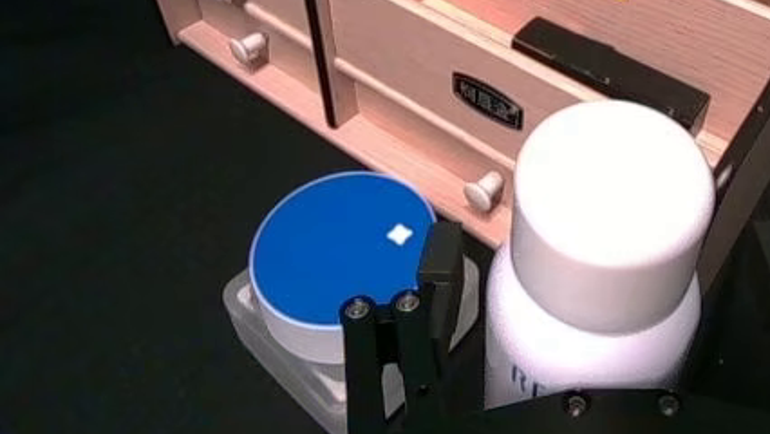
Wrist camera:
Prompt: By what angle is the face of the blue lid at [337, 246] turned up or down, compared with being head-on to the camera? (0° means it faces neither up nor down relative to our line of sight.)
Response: 36 deg up

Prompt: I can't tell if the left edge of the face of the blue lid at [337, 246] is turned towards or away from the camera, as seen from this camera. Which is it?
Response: away from the camera

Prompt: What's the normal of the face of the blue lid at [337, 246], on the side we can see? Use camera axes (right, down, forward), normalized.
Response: (-0.12, -0.61, -0.78)

